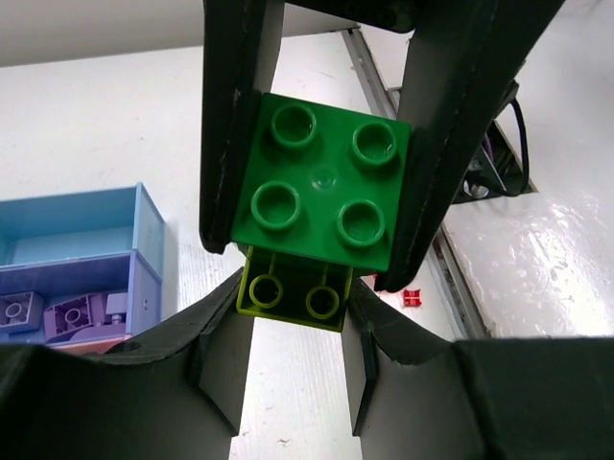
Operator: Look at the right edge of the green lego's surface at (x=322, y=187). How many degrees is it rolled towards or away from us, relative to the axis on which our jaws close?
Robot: 2° away from us.
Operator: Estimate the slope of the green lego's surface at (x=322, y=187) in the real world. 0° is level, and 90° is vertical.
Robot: 27°.
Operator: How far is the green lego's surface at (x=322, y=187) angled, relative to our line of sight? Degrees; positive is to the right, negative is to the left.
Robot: 4
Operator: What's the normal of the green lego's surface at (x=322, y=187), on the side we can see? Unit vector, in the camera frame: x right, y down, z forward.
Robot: x=0.02, y=-0.04, z=-1.00
